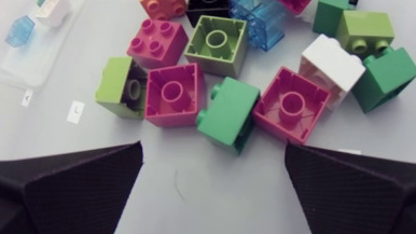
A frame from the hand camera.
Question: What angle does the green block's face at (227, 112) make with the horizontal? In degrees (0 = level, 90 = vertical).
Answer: 1 deg

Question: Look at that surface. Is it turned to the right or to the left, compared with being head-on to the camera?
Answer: left

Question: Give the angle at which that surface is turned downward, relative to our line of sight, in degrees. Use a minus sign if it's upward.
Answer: -19

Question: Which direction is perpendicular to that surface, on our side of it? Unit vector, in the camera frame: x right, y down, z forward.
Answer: [-0.22, -0.31, -0.93]

